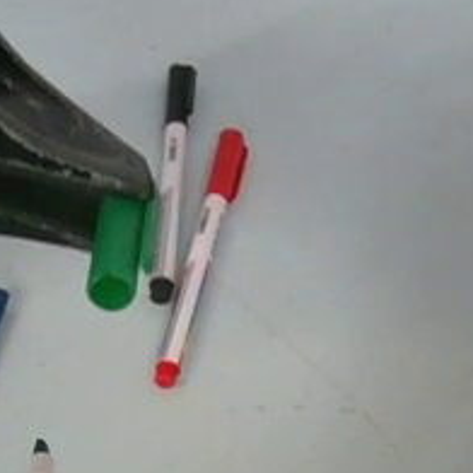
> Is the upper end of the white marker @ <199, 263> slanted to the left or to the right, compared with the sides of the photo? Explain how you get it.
Ends: upper <238, 130>; lower <161, 387>
Result: Right
